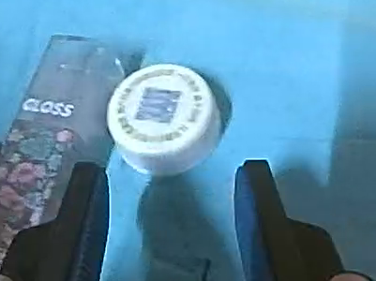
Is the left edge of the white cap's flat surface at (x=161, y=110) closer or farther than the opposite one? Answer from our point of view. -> farther
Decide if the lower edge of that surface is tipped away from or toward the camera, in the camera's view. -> toward the camera
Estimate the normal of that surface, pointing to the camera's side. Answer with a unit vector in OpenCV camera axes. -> (-0.19, -0.45, -0.87)
